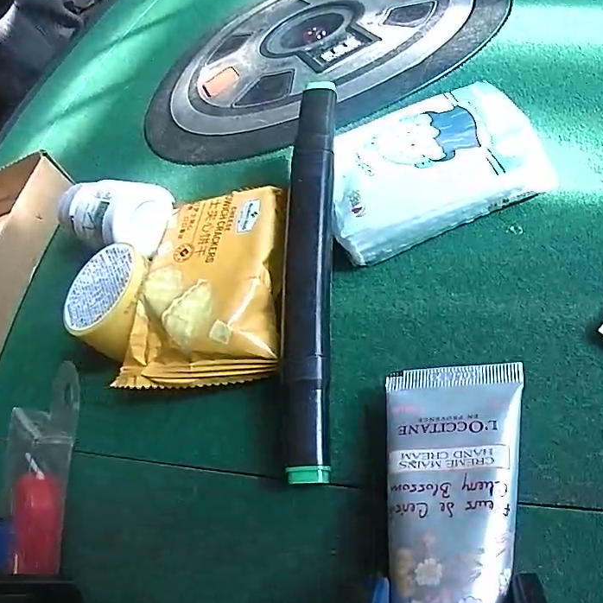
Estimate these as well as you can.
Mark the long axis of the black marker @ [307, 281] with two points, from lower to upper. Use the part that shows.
[308, 485] and [321, 81]

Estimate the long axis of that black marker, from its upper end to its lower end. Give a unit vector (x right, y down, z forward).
(-0.01, 0.93, -0.37)

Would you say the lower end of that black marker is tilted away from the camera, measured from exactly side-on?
No.

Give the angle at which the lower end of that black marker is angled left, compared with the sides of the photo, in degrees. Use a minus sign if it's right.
2

